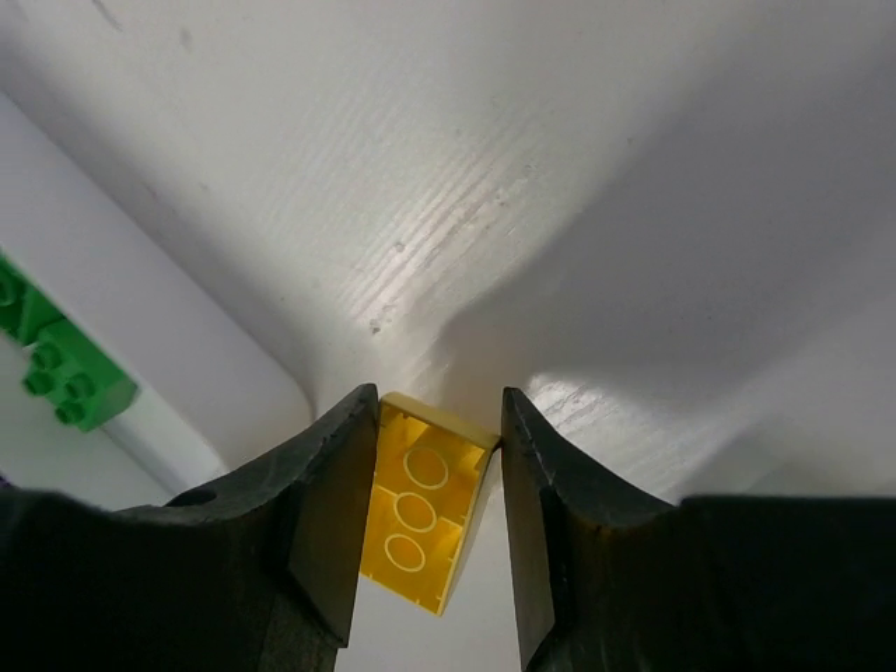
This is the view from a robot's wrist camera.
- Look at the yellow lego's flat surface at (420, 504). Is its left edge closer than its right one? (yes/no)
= no
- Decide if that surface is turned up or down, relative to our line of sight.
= down
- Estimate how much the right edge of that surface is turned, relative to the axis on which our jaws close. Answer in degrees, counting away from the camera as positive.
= -14
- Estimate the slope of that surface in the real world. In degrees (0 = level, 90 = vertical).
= 11 degrees
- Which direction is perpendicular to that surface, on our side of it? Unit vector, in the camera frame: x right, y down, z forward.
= [-0.28, 0.22, -0.93]
